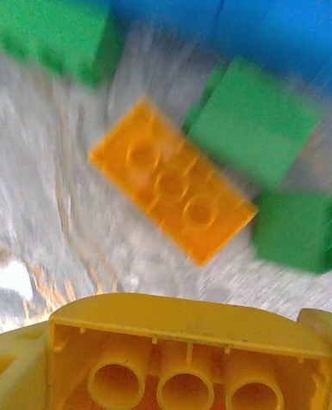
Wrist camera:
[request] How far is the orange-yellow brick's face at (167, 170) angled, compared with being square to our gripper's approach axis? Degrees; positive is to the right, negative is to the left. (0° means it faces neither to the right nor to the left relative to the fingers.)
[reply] 1
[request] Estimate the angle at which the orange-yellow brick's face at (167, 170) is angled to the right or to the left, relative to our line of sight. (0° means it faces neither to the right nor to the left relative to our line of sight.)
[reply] to the left by 2°
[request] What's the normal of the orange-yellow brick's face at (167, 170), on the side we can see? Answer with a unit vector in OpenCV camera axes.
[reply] (-0.03, 0.12, -0.99)
